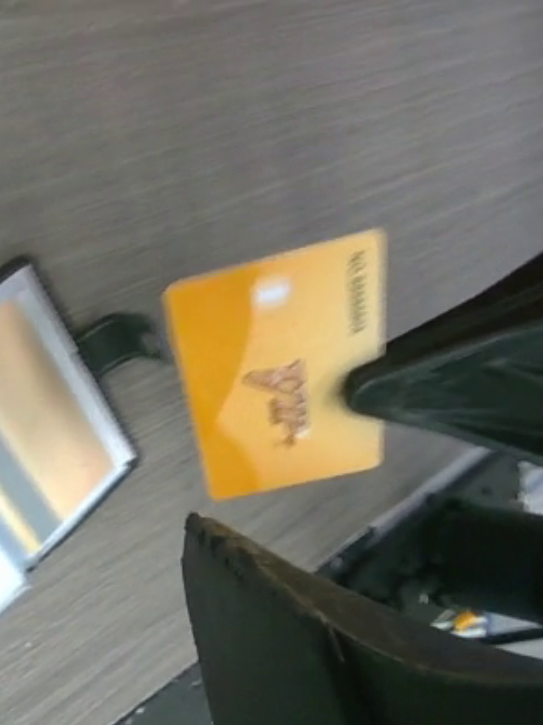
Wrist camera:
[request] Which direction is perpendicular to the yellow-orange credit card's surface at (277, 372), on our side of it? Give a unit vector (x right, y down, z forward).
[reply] (0.26, 0.49, -0.83)
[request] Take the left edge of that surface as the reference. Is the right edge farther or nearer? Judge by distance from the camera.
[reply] farther
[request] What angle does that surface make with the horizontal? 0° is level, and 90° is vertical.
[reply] 45 degrees
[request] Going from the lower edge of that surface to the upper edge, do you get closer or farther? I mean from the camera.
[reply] closer
